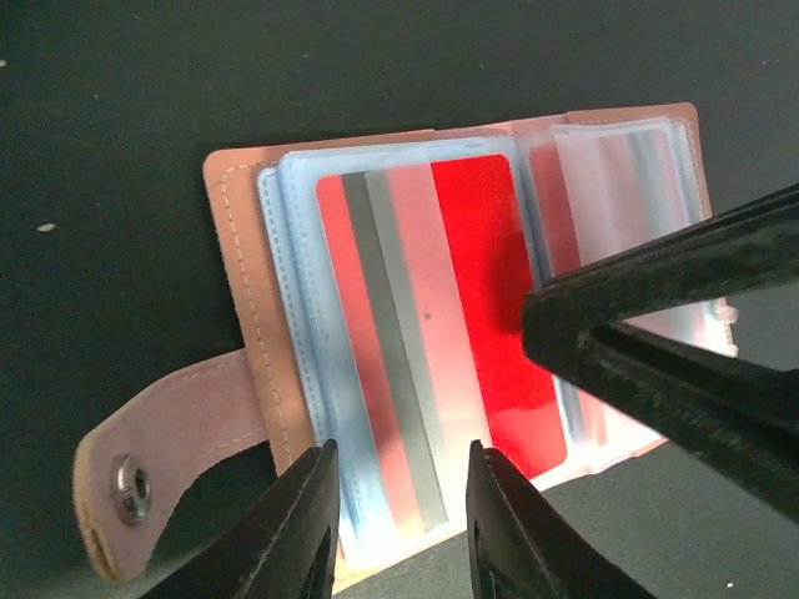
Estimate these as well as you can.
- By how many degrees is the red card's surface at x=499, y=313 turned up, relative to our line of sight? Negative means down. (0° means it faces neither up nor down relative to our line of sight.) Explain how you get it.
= Normal (right, down, forward): (0.38, -0.03, -0.93)
Result: 0
